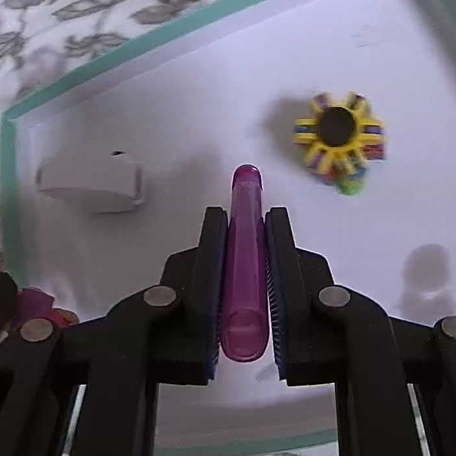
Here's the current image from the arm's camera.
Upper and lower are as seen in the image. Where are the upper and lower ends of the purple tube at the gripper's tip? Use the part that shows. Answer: 247,164 and 243,362
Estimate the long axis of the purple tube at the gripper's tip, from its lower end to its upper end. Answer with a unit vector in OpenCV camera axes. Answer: [0.05, -0.59, 0.80]
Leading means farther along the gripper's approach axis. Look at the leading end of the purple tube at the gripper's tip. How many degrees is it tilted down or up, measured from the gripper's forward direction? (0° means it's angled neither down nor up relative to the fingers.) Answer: 5° up.
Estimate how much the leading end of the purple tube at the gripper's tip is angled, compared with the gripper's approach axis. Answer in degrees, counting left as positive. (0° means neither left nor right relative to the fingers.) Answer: -1
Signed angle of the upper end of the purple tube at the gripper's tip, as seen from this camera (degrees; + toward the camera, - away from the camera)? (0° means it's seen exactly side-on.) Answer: -52
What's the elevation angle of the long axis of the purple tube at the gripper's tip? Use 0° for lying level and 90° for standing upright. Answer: 47°.
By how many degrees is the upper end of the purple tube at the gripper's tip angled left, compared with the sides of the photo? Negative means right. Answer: -1
